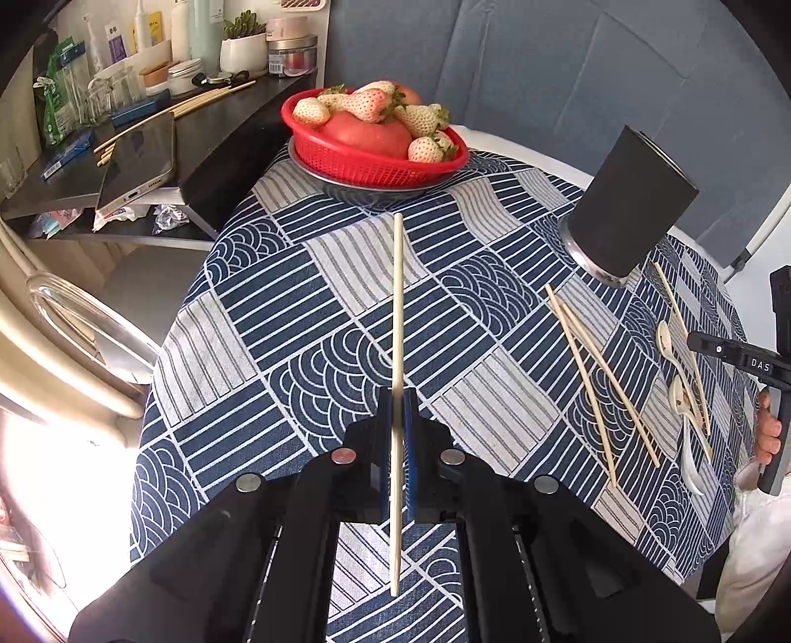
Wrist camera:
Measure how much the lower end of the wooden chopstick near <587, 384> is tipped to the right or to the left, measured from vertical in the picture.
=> 19 deg right.
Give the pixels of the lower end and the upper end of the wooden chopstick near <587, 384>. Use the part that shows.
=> <616, 488> and <545, 284>
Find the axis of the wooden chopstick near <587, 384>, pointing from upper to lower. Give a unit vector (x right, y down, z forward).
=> (0.18, 0.86, -0.48)
